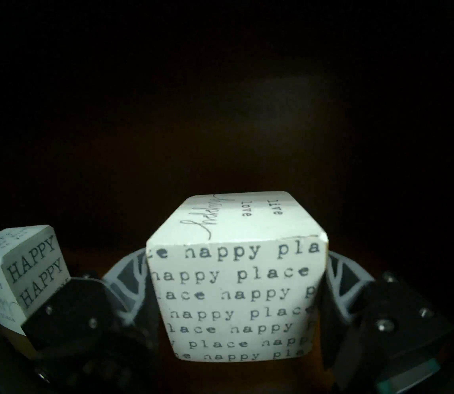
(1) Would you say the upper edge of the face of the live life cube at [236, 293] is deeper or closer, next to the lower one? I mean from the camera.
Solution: closer
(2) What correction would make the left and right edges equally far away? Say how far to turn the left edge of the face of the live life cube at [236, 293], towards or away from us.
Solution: turn it 1° towards us
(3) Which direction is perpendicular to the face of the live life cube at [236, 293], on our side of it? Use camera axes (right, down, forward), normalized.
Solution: x=-0.07, y=0.21, z=-0.98
